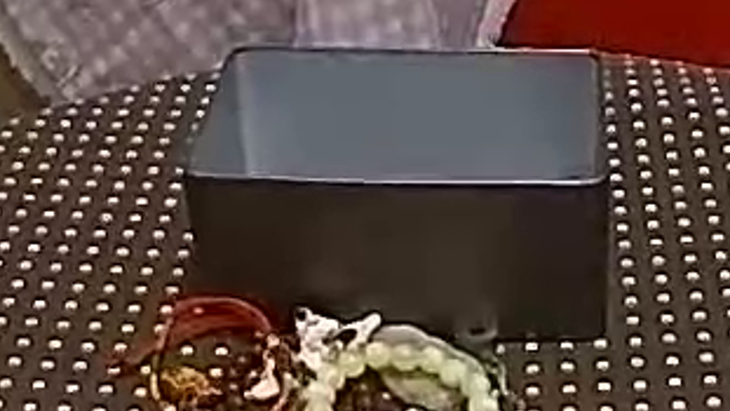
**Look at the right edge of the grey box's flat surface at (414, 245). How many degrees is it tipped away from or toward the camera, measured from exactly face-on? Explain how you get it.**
Normal (right, down, forward): x=-0.11, y=0.56, z=-0.82
Result: 5° toward

